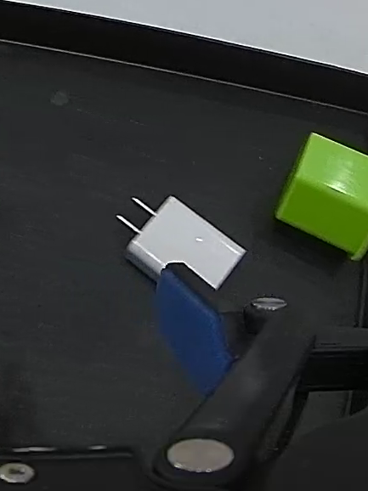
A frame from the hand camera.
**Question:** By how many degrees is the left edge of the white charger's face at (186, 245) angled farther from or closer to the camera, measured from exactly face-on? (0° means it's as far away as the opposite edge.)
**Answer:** 9° closer to the camera

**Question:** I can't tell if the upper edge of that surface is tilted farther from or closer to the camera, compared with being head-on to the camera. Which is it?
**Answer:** Farther from the camera

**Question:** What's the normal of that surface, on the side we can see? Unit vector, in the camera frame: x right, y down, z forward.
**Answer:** [0.15, -0.30, -0.94]

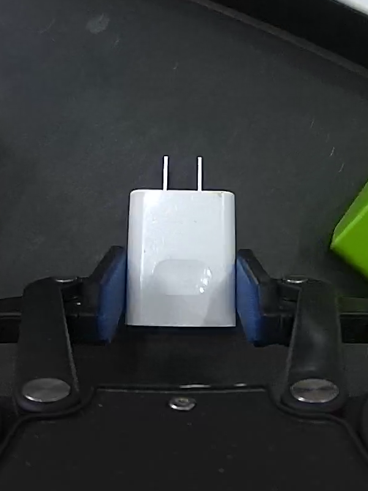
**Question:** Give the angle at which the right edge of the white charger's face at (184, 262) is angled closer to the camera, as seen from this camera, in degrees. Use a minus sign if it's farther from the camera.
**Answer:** -3

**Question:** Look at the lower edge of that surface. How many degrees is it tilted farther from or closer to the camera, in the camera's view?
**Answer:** 8° closer to the camera

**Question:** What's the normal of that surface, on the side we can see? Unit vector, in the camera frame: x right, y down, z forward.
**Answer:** [0.04, -0.17, -0.98]

